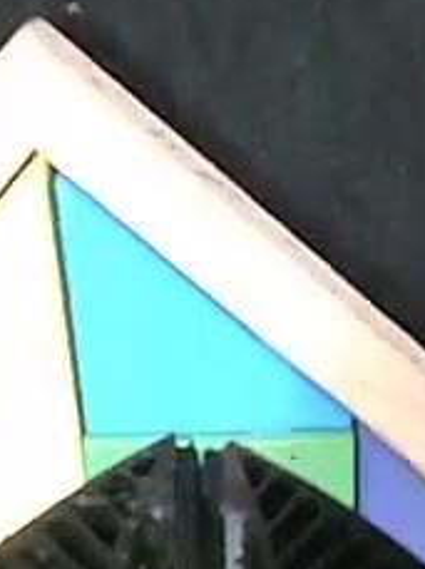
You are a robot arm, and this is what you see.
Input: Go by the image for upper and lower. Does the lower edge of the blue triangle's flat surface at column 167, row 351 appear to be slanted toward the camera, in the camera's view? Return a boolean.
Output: false
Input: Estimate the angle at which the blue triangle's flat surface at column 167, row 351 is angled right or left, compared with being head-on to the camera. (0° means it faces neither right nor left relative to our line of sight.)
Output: left by 7°
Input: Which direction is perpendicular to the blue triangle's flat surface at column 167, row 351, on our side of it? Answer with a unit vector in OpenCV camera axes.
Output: [-0.08, 0.36, -0.93]
